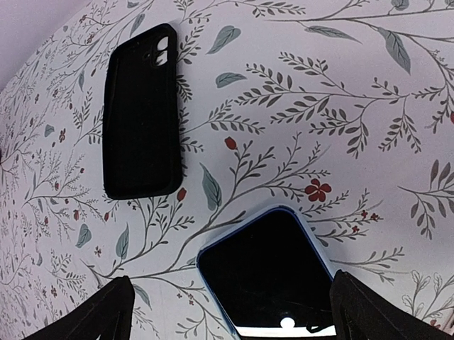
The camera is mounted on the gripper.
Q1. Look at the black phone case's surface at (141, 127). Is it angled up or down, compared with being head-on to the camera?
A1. Up

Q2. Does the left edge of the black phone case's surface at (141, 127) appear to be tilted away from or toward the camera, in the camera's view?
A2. Away

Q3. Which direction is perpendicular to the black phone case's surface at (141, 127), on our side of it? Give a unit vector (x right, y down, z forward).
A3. (-0.38, -0.11, -0.92)

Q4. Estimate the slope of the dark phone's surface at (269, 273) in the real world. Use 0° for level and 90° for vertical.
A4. 1 degree

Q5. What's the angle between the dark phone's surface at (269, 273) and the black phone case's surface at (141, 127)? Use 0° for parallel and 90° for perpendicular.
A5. 1 degree

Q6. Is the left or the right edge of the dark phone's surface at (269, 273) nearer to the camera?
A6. Right

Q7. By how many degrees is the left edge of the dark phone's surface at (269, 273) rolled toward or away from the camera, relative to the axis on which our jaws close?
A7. 21 degrees away

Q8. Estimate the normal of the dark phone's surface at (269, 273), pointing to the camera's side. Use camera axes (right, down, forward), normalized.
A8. (-0.37, -0.10, -0.92)

